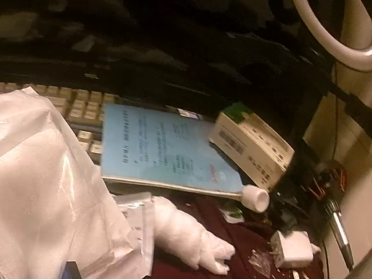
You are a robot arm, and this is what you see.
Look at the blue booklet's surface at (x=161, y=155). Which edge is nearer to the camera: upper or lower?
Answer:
Lower
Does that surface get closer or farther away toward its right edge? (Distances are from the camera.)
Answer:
Farther away
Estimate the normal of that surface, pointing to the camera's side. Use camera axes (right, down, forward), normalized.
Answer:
(0.35, -0.62, -0.70)
